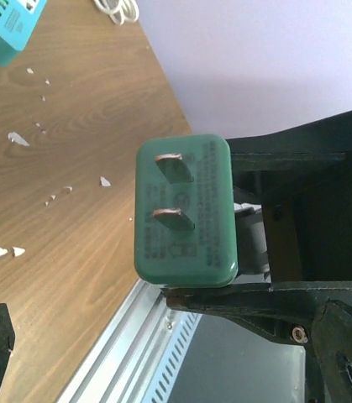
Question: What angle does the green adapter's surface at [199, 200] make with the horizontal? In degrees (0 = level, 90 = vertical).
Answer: 61 deg

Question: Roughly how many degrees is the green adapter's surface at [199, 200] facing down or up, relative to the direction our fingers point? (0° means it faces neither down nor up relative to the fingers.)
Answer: up by 41 deg

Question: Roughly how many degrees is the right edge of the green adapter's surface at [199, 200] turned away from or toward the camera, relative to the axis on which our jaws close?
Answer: toward by 6 deg

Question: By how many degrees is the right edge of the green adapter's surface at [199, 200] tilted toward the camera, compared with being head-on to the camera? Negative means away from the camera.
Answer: 0

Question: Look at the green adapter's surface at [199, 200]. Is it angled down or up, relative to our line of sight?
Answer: up

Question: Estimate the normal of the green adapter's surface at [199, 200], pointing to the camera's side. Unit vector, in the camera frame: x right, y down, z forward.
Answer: [-0.07, -0.27, -0.96]

